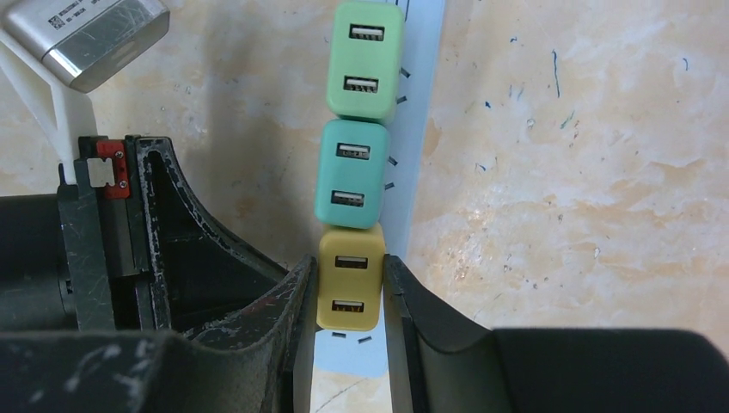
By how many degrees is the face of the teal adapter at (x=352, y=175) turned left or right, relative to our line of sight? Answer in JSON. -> {"direction": "left", "degrees": 7}
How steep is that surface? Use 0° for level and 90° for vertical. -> 3°
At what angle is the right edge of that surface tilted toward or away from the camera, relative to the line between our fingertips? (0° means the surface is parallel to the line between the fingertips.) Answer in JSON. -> {"direction": "toward", "degrees": 6}
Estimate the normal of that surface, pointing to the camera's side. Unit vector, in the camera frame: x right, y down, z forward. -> (-0.09, 0.13, -0.99)
